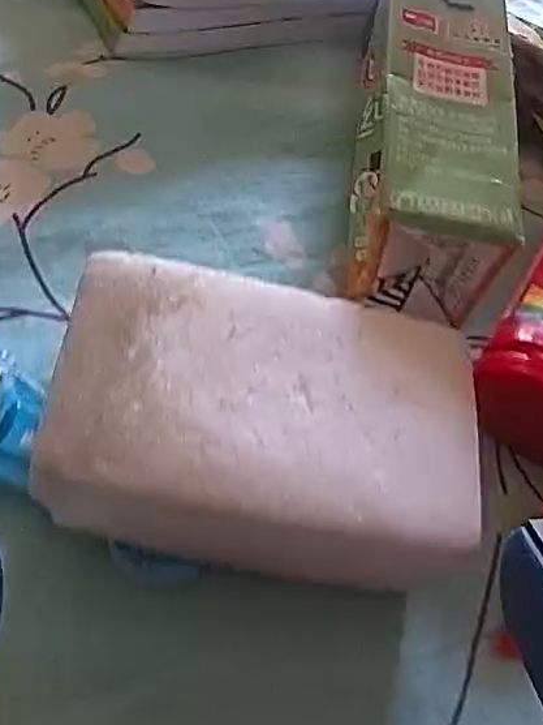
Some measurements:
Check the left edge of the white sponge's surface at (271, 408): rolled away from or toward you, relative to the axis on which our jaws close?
Toward
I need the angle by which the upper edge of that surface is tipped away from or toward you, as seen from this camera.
26° away
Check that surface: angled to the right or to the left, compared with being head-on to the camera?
Right
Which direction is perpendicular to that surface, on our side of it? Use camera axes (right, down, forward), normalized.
x=0.29, y=-0.47, z=-0.83
